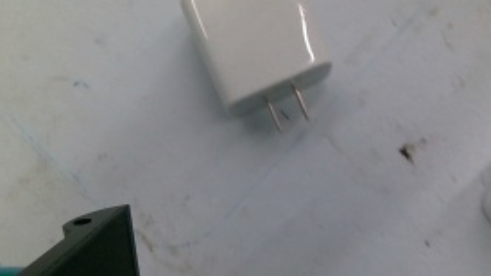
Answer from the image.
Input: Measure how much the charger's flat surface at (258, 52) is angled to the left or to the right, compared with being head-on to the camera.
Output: left by 4°
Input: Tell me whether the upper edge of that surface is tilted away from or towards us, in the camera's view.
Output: away
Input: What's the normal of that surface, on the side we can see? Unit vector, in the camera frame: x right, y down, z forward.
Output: (-0.10, -0.08, -0.99)
